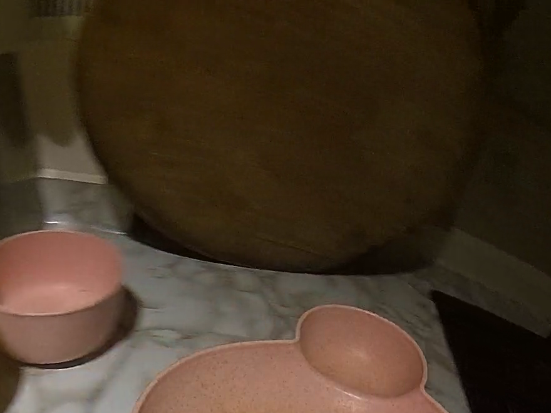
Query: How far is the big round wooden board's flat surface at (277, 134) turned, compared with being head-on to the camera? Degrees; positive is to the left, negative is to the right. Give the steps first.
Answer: Normal (right, down, forward): [0.24, 0.47, -0.85]
Result: -15
